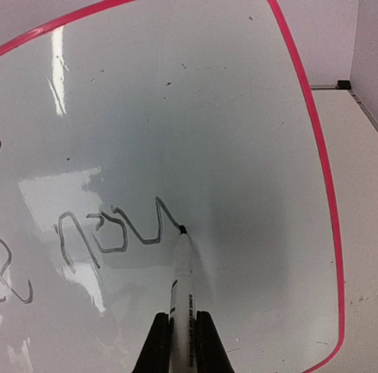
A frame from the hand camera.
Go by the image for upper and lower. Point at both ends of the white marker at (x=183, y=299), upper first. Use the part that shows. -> (x=183, y=225) and (x=183, y=372)
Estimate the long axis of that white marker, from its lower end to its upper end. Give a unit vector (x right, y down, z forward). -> [-0.02, -0.37, 0.93]
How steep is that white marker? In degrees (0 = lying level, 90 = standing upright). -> 26°
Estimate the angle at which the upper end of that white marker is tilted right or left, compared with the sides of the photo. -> 0°
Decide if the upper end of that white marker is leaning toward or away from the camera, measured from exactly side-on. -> away
